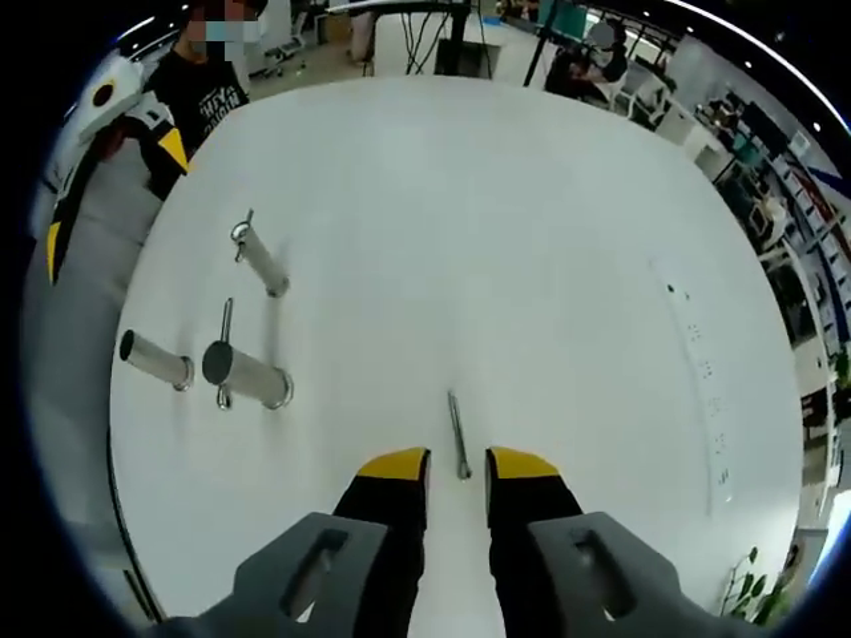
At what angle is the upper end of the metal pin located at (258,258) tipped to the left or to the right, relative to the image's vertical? 36° left.
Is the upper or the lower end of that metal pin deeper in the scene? Lower.
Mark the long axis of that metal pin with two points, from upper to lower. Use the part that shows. (234,223) and (284,292)
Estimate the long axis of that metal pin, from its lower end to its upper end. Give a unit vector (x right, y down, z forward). (0.05, -0.38, -0.92)
